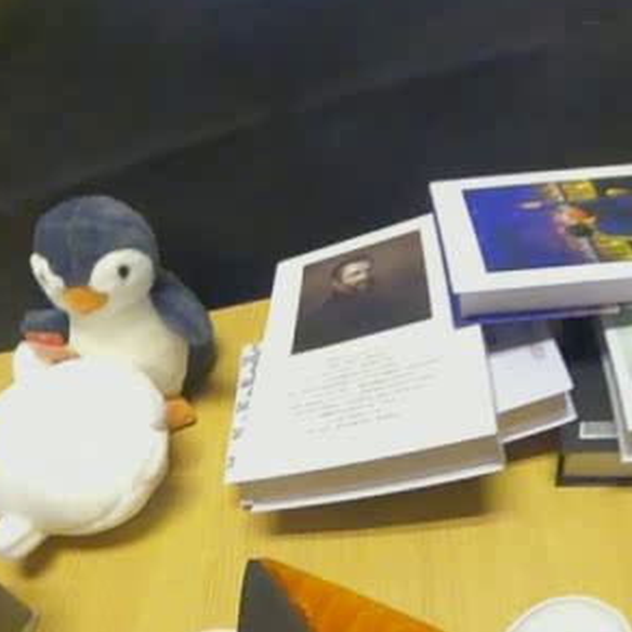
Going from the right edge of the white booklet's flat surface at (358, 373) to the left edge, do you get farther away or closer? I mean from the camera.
Farther away
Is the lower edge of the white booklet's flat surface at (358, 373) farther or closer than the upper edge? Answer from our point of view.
Closer
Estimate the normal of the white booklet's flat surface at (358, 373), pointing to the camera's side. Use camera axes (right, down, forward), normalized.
x=-0.37, y=-0.73, z=-0.57
